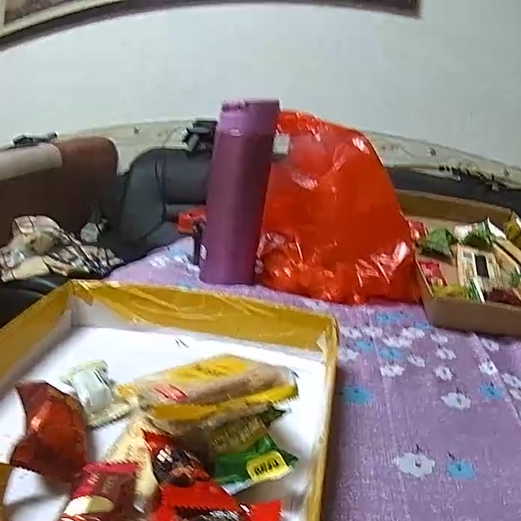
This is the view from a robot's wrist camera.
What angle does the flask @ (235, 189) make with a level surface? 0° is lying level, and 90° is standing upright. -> 81 degrees
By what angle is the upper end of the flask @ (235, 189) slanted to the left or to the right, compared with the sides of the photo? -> right by 8 degrees
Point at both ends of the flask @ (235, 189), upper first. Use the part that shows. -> (250, 96) and (223, 285)
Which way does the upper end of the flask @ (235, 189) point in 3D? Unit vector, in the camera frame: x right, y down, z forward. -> (0.14, -0.98, -0.14)
